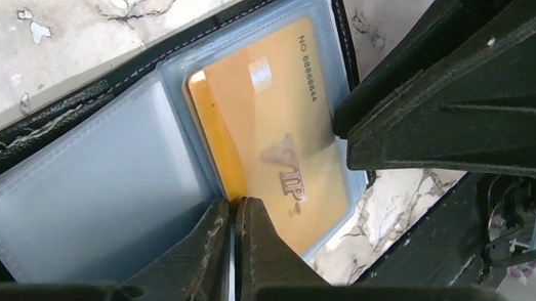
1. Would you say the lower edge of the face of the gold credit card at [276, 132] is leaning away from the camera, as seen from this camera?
yes
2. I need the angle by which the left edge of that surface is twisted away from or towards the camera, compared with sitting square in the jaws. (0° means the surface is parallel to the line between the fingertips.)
towards the camera by 41°
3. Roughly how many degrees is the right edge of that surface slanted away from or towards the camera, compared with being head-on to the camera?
away from the camera by 44°
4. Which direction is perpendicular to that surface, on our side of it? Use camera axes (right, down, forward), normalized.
(0.68, 0.14, -0.72)
